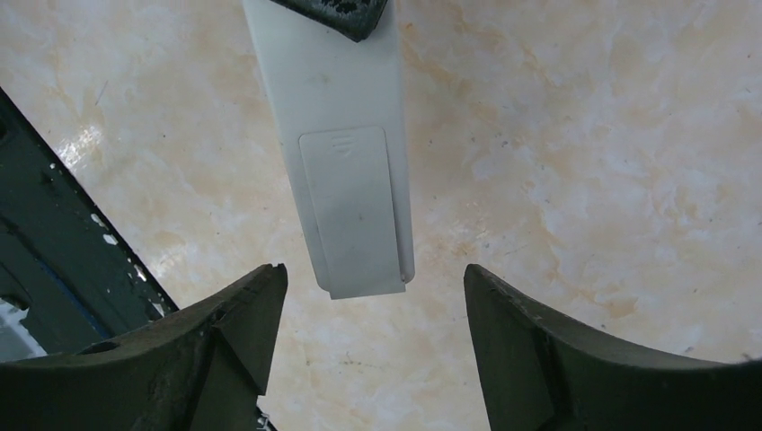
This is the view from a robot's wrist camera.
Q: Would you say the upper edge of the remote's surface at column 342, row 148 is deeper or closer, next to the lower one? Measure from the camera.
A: Closer
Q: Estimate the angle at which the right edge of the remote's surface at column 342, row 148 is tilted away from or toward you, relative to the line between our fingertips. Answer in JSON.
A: {"direction": "away", "degrees": 3}
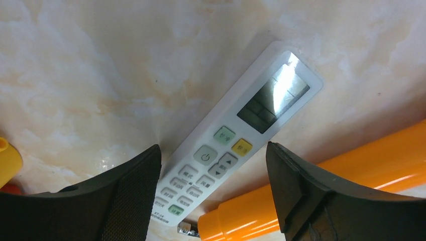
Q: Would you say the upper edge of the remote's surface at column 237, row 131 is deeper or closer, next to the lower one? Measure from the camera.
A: Closer
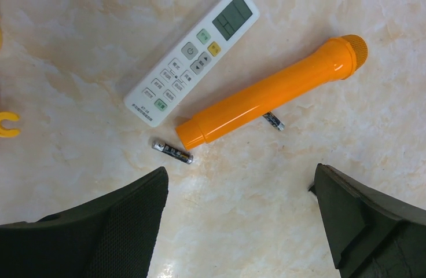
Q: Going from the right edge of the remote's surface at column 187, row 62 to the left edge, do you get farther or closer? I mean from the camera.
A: Closer
